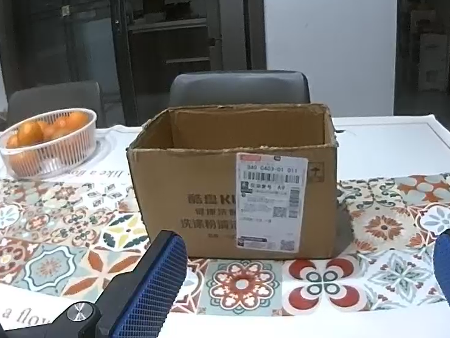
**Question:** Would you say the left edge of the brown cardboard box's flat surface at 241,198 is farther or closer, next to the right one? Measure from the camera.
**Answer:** Farther

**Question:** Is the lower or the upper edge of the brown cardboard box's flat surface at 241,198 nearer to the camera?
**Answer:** The upper edge

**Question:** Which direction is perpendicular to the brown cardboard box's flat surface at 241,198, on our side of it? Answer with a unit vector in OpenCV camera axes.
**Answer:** (-0.19, 0.47, -0.86)

